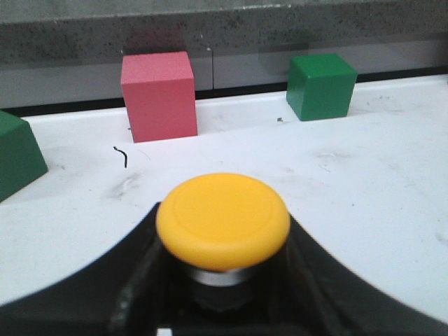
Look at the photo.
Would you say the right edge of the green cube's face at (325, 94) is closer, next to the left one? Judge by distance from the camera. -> No.
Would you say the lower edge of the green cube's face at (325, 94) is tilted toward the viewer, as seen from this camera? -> No.
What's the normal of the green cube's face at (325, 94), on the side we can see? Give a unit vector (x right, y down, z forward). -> x=0.14, y=0.63, z=-0.77
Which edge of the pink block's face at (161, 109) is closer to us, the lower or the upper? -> Upper.
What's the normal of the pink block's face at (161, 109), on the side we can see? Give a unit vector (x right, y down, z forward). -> x=0.18, y=0.64, z=-0.75
